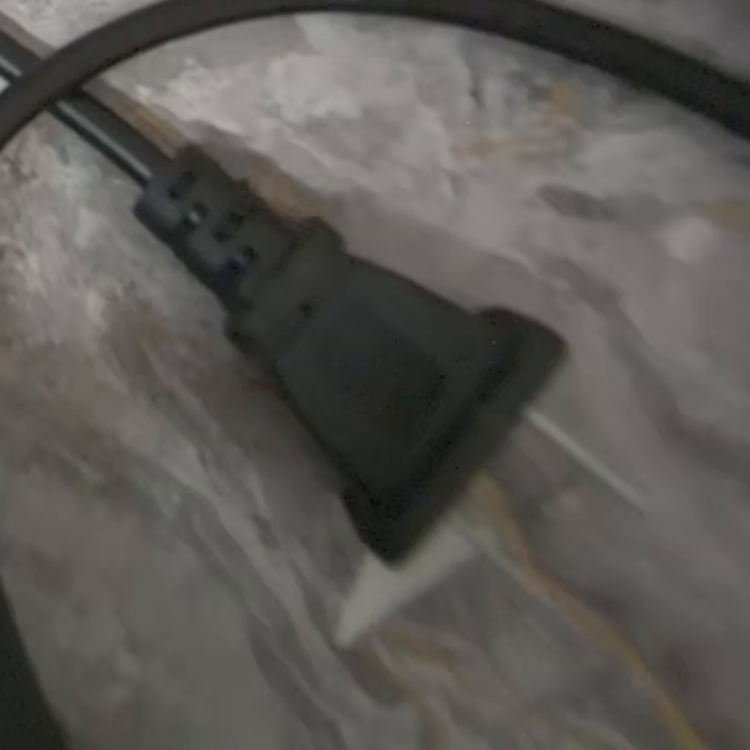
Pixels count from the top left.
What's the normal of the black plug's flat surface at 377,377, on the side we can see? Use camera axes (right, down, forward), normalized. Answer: x=0.12, y=0.19, z=-0.98
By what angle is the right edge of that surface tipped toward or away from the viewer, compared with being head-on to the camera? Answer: 7 degrees away from the viewer
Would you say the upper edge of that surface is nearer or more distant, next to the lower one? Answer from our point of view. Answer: nearer
